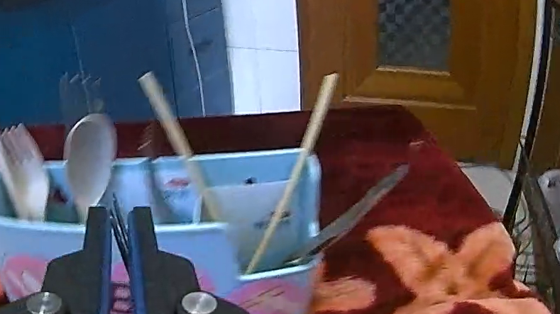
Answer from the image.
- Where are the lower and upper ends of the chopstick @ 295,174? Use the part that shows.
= 249,274 and 334,72
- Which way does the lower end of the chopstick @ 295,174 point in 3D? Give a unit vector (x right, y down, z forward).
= [-0.37, 0.91, 0.20]
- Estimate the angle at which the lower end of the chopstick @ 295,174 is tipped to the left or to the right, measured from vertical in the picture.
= 23 degrees to the left.
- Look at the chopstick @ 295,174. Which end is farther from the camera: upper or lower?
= The lower end.
